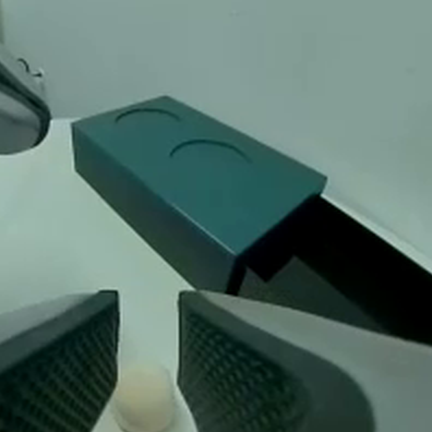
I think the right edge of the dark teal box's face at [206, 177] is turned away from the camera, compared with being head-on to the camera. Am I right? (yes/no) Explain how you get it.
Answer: Normal (right, down, forward): x=0.15, y=-0.72, z=-0.68
Result: Yes
